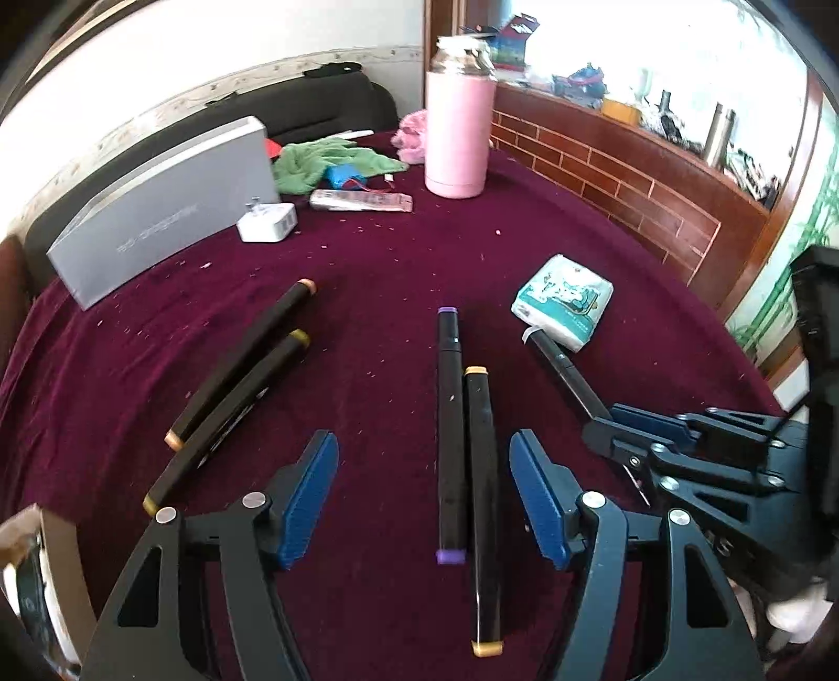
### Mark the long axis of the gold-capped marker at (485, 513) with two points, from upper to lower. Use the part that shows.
(476, 366) and (485, 657)

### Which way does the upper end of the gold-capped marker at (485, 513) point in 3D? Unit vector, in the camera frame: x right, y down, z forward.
(0.04, -0.73, 0.68)

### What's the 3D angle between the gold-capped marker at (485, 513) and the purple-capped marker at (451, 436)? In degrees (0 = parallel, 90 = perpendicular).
4 degrees

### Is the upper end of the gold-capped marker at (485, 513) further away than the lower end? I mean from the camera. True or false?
True

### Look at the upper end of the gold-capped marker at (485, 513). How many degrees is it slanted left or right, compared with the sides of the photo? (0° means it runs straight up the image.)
Left by 2 degrees

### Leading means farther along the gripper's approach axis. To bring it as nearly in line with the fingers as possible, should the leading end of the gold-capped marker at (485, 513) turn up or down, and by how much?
Turn it down by 34 degrees

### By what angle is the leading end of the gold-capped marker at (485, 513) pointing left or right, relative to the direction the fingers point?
Right by 3 degrees

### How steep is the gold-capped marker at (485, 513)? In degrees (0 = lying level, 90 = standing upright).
4 degrees

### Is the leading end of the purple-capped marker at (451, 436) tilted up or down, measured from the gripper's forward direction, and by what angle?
Up by 38 degrees

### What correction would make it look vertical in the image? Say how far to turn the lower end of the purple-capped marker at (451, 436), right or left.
Turn it left by 2 degrees

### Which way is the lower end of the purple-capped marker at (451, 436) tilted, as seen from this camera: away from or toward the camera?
Toward

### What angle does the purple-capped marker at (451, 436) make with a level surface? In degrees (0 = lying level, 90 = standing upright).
1 degree

